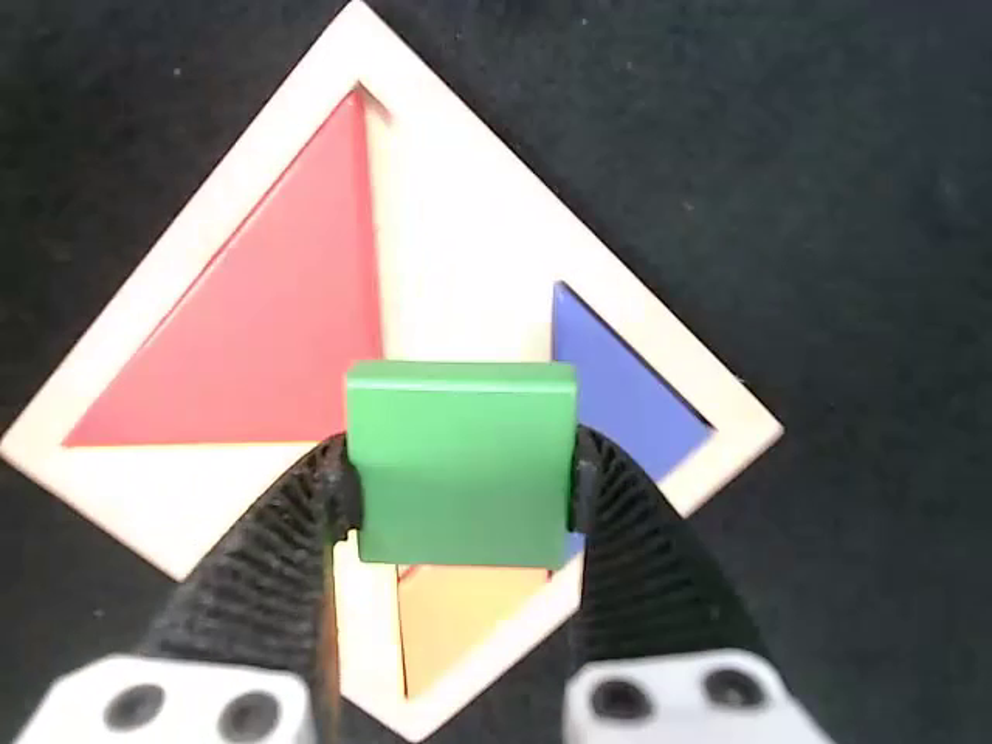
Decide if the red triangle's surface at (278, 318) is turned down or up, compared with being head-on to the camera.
Down.

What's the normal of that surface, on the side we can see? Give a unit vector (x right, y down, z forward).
x=0.08, y=0.34, z=-0.94

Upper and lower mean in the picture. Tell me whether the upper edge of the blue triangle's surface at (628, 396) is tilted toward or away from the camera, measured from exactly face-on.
Toward the camera.

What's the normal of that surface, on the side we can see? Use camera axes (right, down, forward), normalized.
x=0.02, y=0.34, z=-0.94

